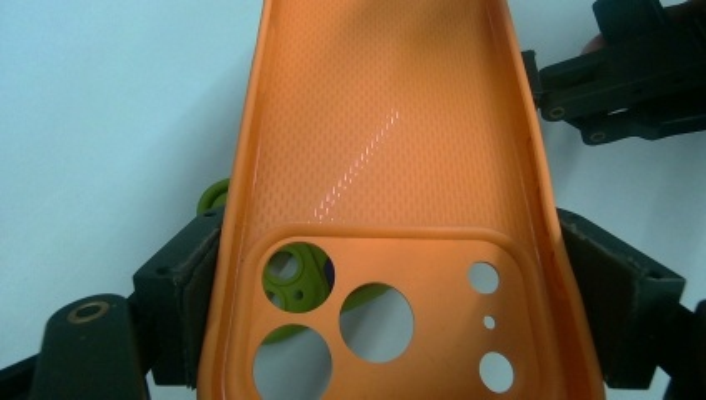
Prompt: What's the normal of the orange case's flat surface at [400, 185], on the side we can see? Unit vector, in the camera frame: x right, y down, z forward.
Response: x=0.05, y=-0.43, z=-0.90

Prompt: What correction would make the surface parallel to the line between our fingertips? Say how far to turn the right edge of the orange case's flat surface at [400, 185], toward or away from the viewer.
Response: turn it toward the viewer by 3°

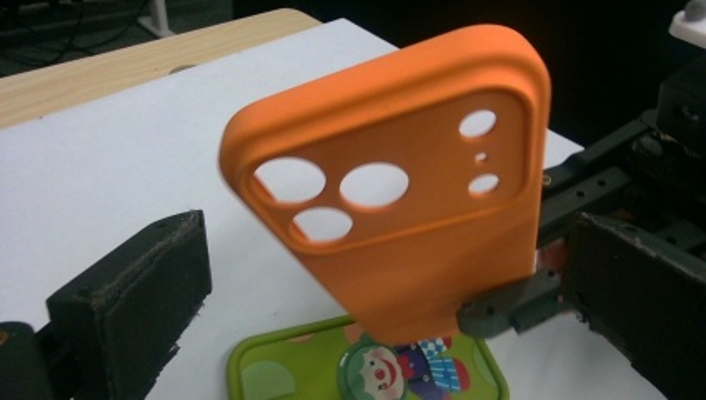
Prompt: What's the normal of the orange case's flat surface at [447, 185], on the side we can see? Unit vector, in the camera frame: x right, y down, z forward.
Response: x=0.08, y=0.75, z=-0.65

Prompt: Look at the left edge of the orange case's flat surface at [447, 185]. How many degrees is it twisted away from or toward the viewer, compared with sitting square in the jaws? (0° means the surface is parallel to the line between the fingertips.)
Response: toward the viewer by 5°

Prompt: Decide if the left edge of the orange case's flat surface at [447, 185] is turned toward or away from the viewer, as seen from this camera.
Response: toward the viewer

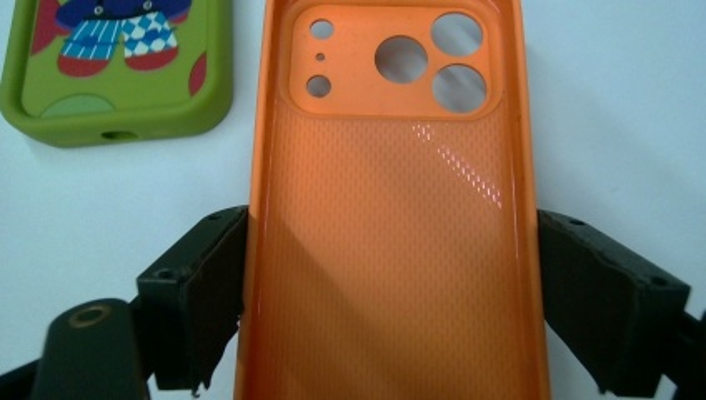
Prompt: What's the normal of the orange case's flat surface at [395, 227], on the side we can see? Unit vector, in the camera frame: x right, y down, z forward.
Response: x=-0.02, y=-0.21, z=-0.98

